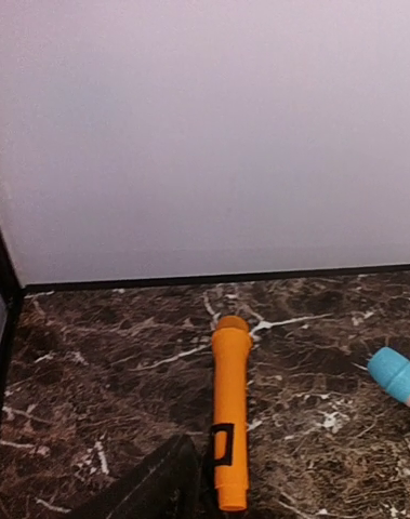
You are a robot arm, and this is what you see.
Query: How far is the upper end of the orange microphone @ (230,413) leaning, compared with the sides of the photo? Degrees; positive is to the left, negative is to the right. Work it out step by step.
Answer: Ends: upper (232,316); lower (232,511)
Result: 0
